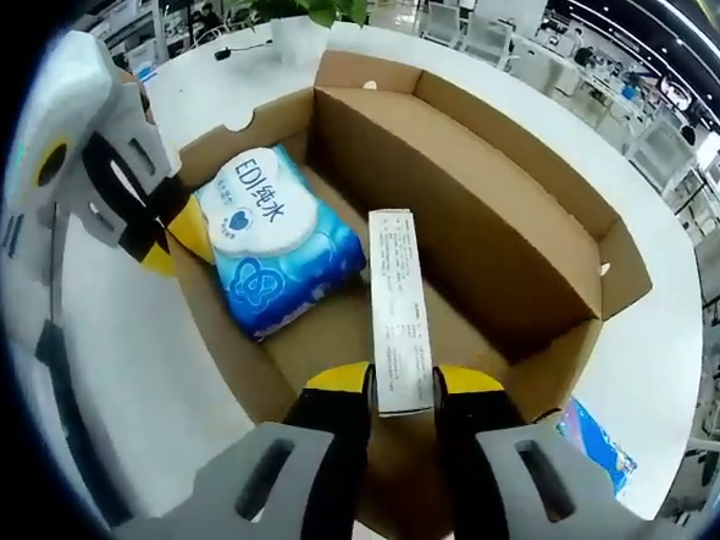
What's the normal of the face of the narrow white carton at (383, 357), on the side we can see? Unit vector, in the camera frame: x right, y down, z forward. x=-0.03, y=-0.41, z=-0.91
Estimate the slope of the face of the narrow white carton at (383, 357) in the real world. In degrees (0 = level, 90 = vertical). 4°.
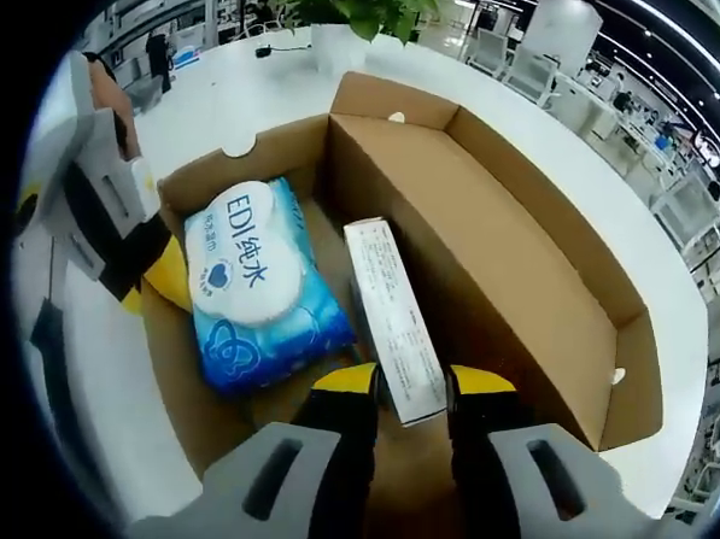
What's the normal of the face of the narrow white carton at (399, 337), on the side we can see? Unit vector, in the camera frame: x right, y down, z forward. x=-0.01, y=-0.50, z=-0.87
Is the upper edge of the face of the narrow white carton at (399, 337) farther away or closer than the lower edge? Farther away.
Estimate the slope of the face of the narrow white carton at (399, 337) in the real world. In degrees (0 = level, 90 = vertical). 3°.
